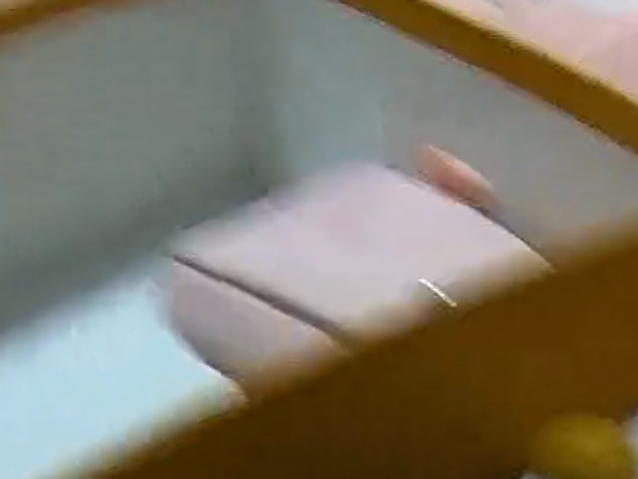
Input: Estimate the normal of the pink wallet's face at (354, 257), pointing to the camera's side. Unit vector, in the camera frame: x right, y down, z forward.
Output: x=0.03, y=-0.87, z=-0.50
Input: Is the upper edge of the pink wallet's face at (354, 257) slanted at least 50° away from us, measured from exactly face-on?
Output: Yep.
